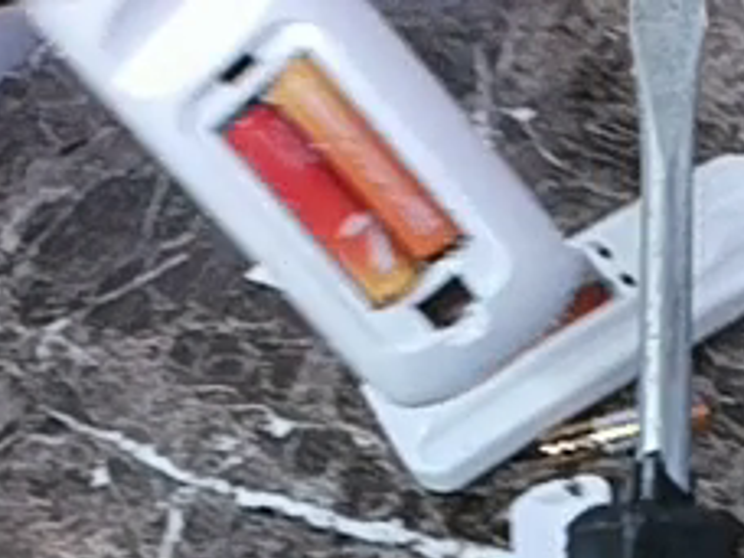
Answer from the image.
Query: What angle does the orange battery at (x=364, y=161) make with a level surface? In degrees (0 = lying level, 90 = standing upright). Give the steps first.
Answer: Ends: upper (x=283, y=70); lower (x=444, y=253)
Axis, lower to upper (right, down, forward): x=-0.65, y=-0.76, z=-0.04
Up: x=-0.42, y=-0.63, z=-0.66
Result: 51°
